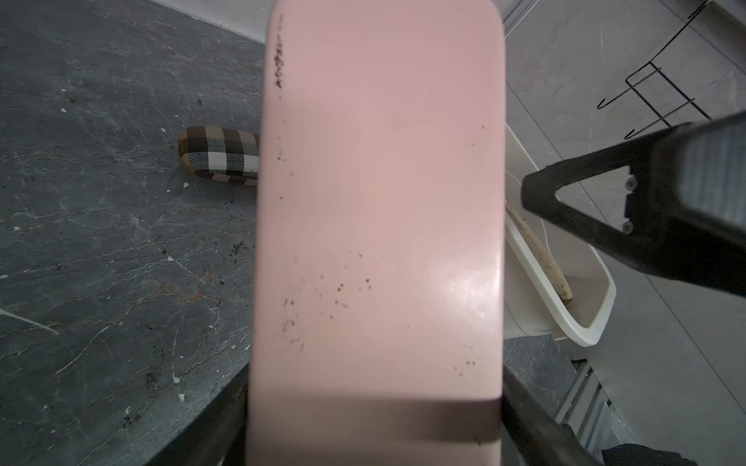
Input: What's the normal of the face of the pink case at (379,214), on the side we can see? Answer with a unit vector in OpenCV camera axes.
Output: [0.05, 0.03, -1.00]
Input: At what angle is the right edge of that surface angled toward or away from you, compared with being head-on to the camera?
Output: away from me by 4°
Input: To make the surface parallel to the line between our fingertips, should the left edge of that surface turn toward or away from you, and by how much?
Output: turn it away from me by 3°
